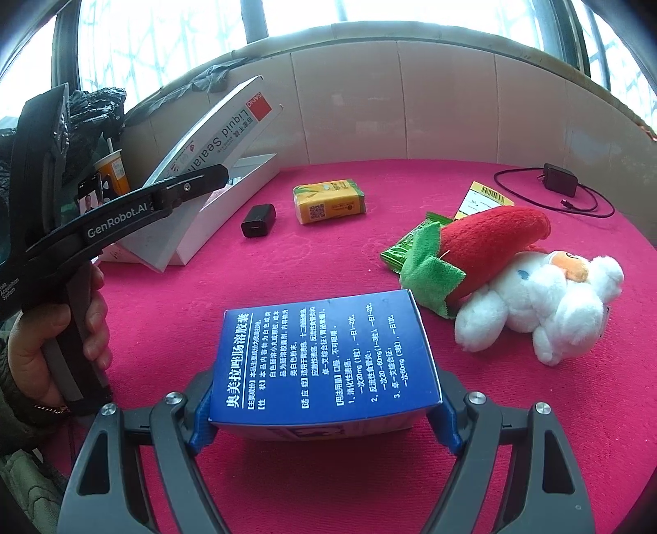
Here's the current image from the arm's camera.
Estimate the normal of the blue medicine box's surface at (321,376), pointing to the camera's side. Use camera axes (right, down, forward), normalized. (-0.09, -0.70, -0.70)
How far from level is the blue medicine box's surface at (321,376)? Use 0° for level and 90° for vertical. 8°
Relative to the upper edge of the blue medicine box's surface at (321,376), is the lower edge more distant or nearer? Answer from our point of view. Nearer
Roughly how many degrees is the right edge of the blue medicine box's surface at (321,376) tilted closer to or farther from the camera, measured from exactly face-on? 7° closer
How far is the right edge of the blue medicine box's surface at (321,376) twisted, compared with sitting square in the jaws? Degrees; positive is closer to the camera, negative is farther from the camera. 6
